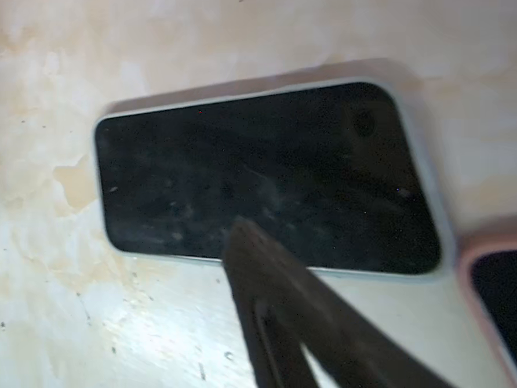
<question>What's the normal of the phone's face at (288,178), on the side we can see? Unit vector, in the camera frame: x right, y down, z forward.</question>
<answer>x=-0.21, y=0.13, z=-0.97</answer>
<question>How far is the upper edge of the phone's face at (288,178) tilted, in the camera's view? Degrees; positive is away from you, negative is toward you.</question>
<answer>-6</answer>
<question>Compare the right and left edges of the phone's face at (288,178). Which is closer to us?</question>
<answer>right</answer>
